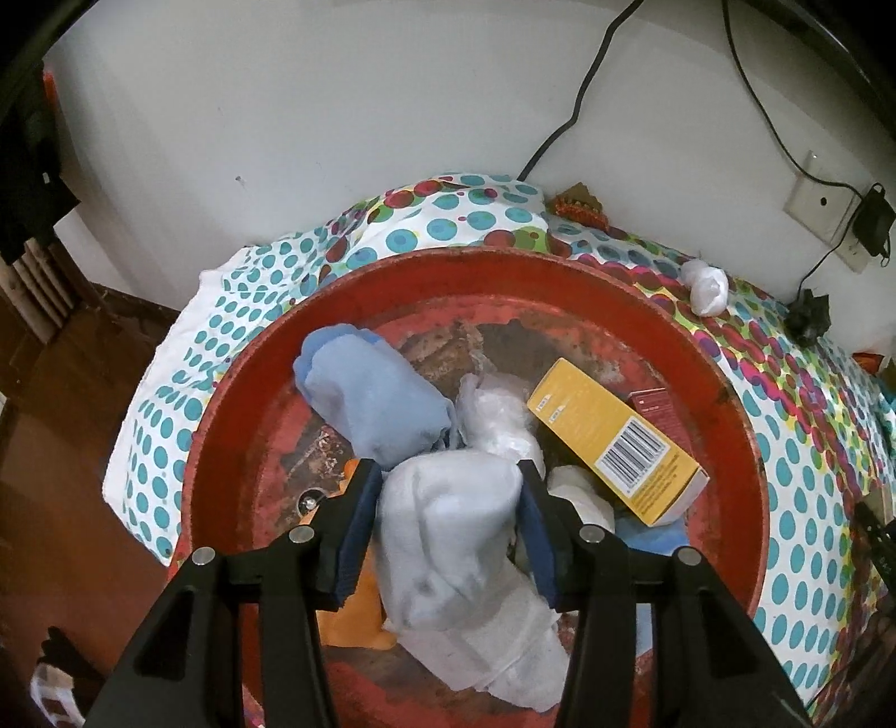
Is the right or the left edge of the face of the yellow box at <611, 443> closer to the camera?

the right edge

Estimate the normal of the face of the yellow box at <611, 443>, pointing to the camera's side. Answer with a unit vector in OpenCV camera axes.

x=-0.69, y=-0.41, z=-0.60

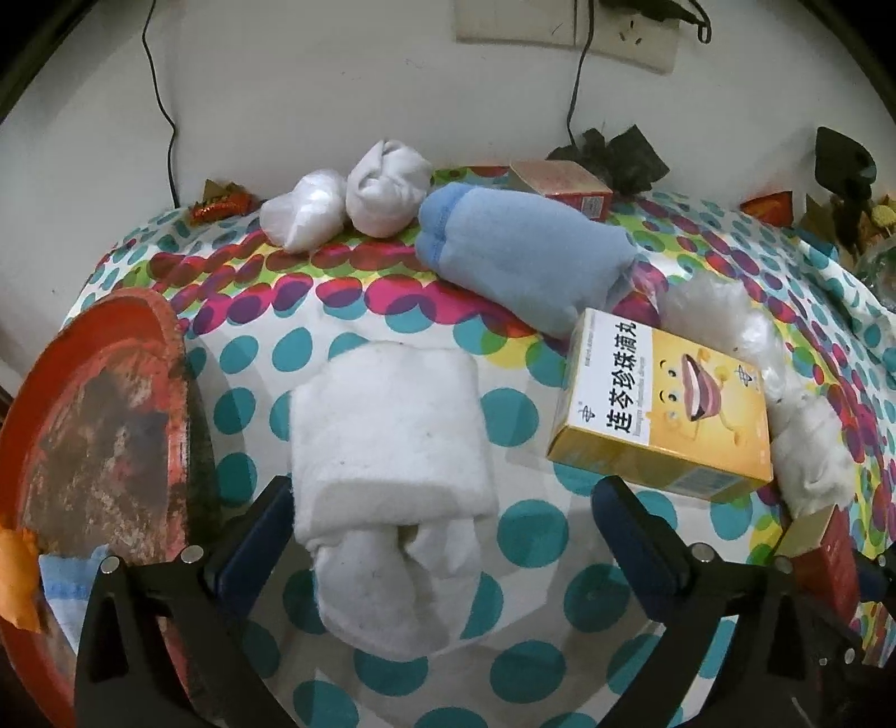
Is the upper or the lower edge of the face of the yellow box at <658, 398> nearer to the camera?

the lower edge

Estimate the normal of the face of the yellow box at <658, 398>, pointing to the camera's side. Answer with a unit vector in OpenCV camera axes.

x=-0.06, y=-0.54, z=-0.84

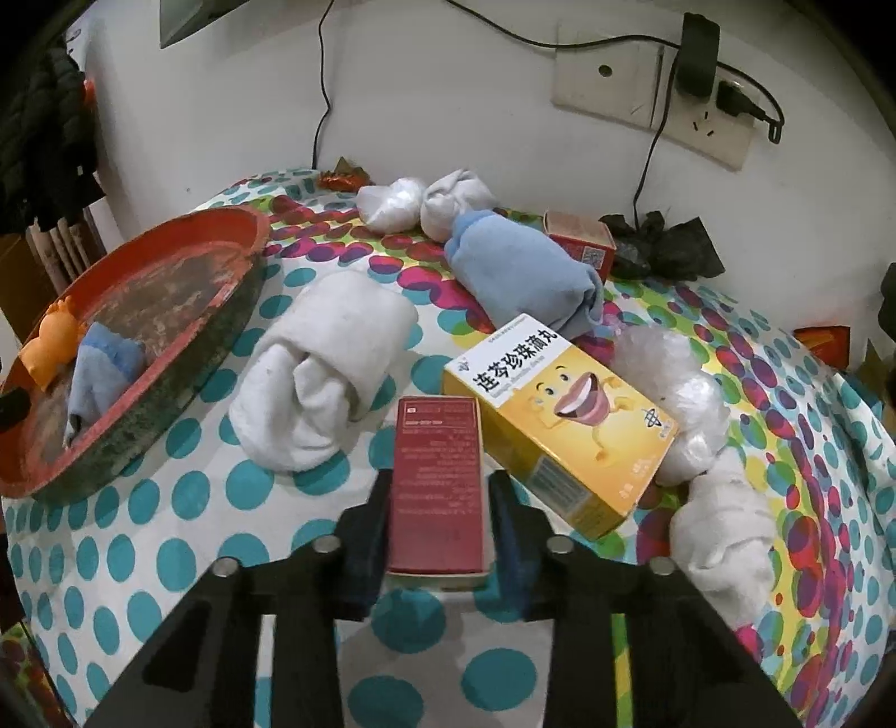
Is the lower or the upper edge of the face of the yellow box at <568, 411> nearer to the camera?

the lower edge

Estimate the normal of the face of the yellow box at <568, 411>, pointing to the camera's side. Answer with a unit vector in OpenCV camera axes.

x=0.00, y=-0.66, z=-0.75

